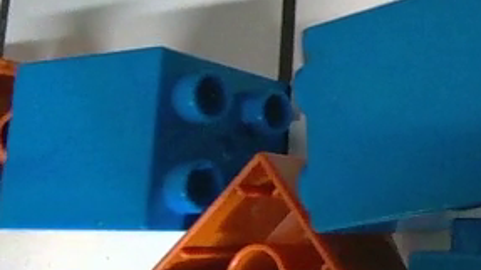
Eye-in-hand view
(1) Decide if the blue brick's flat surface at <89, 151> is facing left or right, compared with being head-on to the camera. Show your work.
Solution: Normal (right, down, forward): x=-0.70, y=-0.14, z=-0.70
Result: left
